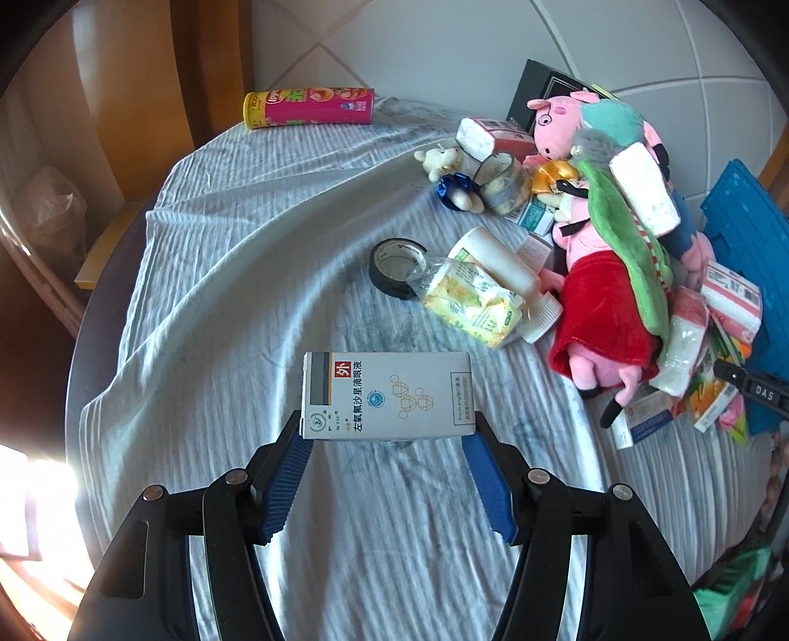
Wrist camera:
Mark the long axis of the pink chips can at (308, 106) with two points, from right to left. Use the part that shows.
(374, 107) and (242, 113)

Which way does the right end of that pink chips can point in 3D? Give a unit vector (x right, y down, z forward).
x=0.98, y=-0.02, z=0.18

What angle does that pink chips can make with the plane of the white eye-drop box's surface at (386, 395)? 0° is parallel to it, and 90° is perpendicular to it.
3 degrees.

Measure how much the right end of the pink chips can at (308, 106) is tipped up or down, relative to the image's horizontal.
Up by 3 degrees.

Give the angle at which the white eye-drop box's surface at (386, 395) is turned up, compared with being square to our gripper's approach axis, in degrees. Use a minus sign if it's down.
38

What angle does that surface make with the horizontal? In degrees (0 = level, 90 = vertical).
5 degrees.

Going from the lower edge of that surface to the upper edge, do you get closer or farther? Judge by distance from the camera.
Farther.

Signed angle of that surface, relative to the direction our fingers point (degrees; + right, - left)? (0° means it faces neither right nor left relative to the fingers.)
5

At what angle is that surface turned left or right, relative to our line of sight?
Right by 4 degrees.

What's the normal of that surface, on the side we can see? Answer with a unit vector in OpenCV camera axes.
x=0.09, y=-0.43, z=-0.90

